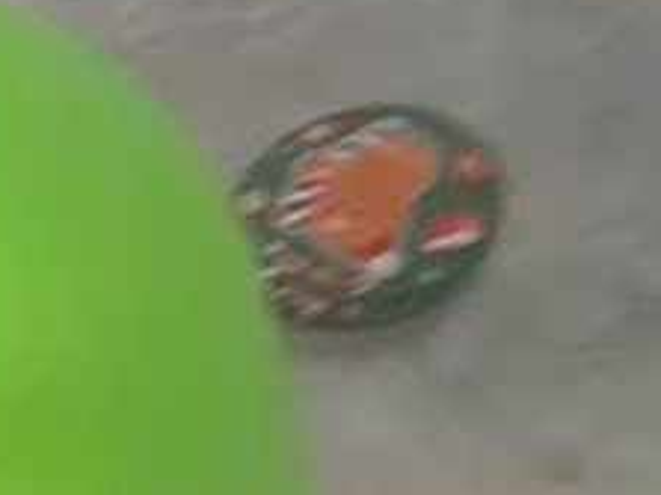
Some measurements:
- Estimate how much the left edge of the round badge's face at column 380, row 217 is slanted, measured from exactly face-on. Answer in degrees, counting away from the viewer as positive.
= -4
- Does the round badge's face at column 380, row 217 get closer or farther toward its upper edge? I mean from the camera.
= farther
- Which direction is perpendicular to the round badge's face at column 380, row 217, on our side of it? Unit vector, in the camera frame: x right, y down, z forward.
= x=0.04, y=-0.55, z=-0.84
